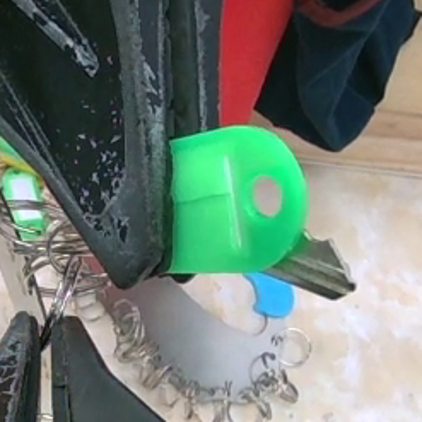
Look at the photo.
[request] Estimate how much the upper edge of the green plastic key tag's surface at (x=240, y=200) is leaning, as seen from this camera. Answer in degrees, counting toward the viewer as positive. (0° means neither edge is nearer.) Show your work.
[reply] Normal (right, down, forward): [-0.66, 0.09, -0.74]
Result: 6
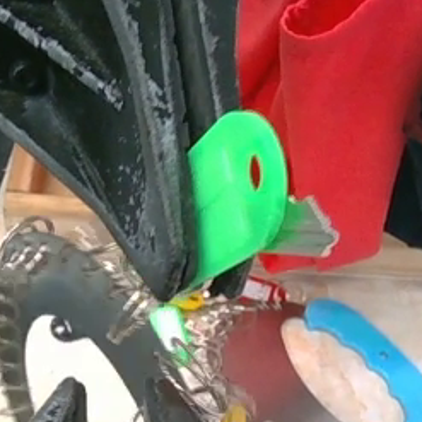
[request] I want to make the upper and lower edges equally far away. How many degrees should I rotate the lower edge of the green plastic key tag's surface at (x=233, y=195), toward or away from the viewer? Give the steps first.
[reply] Normal (right, down, forward): [-0.87, 0.07, -0.48]
Result: turn it toward the viewer by 6 deg
